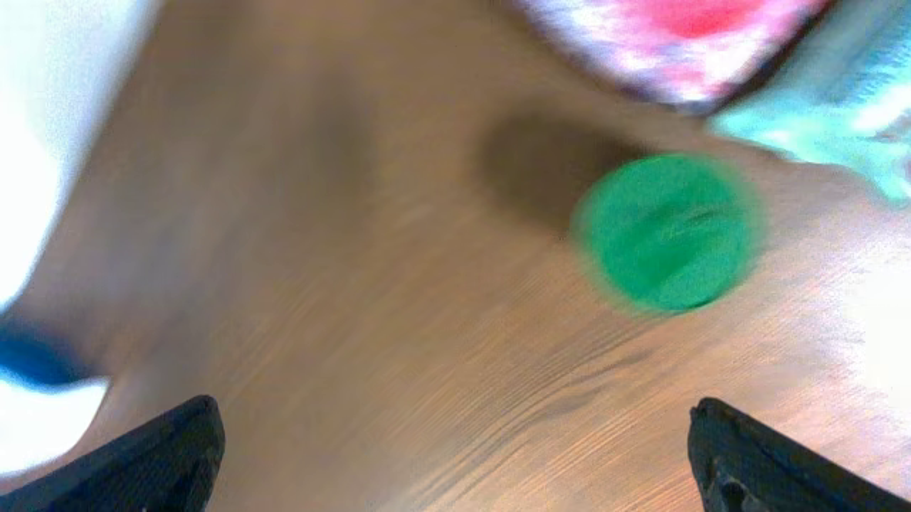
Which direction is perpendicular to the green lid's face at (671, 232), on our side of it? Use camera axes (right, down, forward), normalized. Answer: (-0.34, 0.23, -0.91)
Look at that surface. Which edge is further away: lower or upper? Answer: the lower edge
